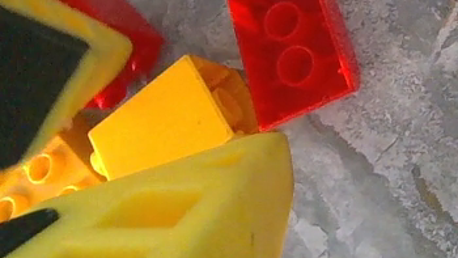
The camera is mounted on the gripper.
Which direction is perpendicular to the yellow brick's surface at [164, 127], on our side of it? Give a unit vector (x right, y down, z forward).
x=-0.47, y=-0.07, z=-0.88
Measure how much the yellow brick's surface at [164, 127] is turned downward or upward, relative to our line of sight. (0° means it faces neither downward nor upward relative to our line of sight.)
Upward by 6°.
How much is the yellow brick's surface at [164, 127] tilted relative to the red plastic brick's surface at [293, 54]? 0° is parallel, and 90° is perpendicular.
3°.
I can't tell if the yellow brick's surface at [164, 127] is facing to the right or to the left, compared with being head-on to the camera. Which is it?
To the left.
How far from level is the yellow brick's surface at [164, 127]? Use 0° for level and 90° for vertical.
2°.
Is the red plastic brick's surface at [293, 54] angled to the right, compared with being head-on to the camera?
No.
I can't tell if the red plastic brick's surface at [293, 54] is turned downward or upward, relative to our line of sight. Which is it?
Upward.
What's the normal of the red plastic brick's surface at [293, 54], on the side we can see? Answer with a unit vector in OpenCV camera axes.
x=-0.46, y=-0.13, z=-0.88
